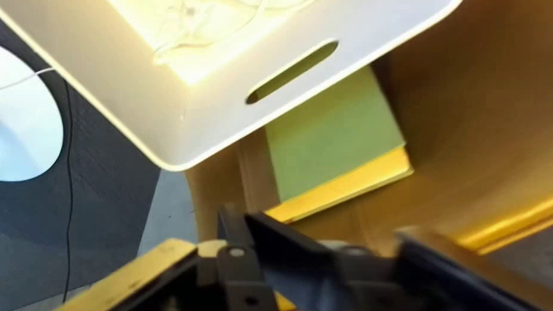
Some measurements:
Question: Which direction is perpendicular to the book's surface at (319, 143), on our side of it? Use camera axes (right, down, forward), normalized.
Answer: x=-0.53, y=-0.45, z=-0.72

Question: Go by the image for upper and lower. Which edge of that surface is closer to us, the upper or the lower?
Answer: lower

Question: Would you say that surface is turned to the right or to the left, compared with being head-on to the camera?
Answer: left

